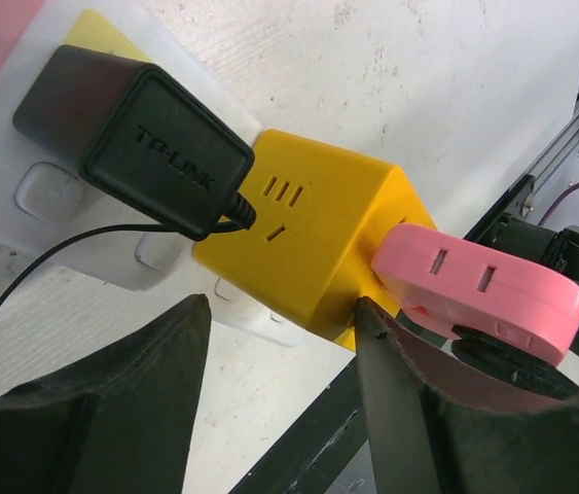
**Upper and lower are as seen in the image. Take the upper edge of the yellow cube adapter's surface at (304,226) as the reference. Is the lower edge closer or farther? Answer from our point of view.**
closer

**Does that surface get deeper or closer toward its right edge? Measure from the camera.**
closer

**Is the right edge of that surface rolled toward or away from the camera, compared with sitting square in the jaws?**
toward

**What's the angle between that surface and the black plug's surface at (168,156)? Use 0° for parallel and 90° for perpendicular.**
79 degrees

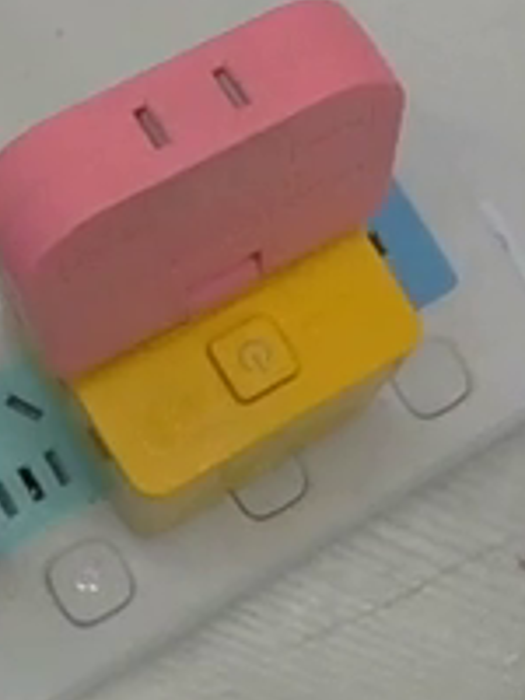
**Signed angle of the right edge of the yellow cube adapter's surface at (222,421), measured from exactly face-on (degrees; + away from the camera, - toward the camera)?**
7

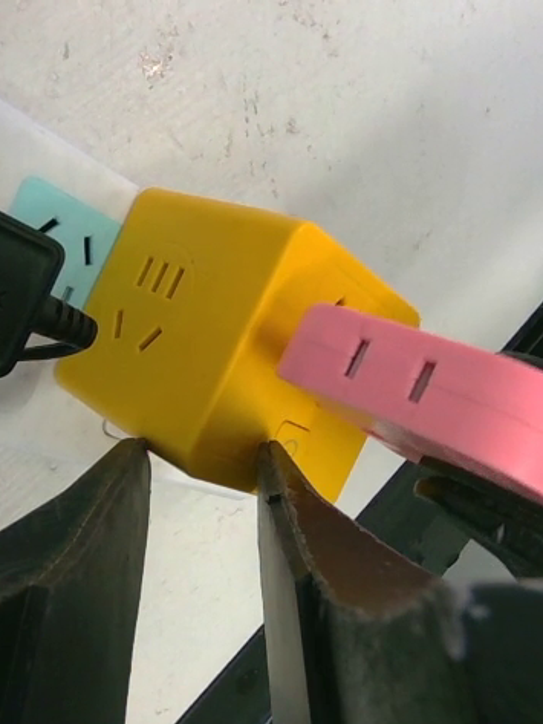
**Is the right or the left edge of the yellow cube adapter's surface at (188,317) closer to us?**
right

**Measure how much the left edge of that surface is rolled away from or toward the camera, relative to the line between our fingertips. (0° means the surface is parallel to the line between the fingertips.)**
35 degrees away

